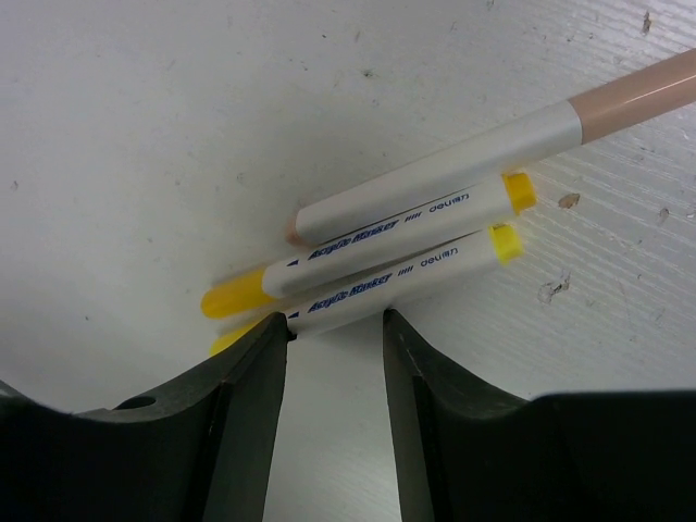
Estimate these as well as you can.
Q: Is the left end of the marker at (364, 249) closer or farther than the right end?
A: farther
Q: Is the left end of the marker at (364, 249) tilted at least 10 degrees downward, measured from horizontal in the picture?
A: yes
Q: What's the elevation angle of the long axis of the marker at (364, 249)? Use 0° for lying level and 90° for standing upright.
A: 2 degrees
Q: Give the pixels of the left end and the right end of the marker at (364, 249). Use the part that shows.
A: (202, 311) and (532, 186)
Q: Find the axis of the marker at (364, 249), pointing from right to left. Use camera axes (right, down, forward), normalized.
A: x=-0.88, y=0.33, z=0.35
